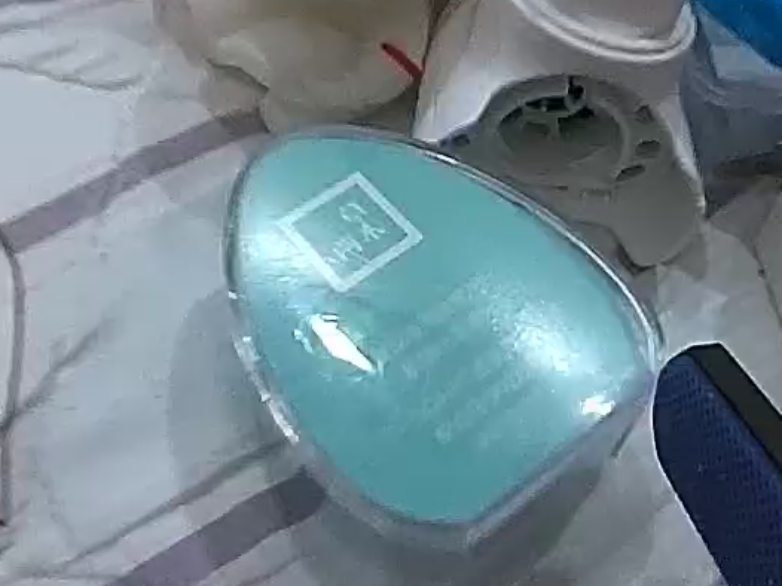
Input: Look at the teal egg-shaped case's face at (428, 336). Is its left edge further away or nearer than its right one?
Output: Nearer.
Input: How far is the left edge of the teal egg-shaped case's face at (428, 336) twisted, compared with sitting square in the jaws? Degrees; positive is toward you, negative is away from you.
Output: -1
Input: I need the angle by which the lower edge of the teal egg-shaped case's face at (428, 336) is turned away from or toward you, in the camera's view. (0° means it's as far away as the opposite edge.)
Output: 27° toward.
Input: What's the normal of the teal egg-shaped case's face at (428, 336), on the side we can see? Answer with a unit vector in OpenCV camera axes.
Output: x=0.11, y=-0.49, z=-0.86
